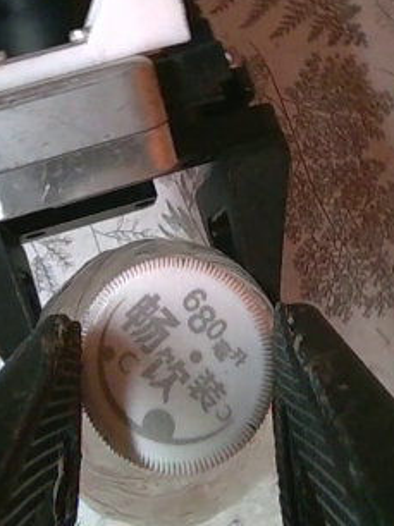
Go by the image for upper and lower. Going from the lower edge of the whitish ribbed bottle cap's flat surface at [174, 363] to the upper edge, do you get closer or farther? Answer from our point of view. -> Closer.
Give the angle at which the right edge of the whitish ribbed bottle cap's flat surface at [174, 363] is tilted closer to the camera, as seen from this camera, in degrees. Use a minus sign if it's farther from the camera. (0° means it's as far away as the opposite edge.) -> -3
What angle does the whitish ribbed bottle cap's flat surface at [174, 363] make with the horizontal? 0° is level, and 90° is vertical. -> 13 deg.
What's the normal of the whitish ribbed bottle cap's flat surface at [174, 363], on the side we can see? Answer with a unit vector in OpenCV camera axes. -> [0.09, 0.08, -0.99]
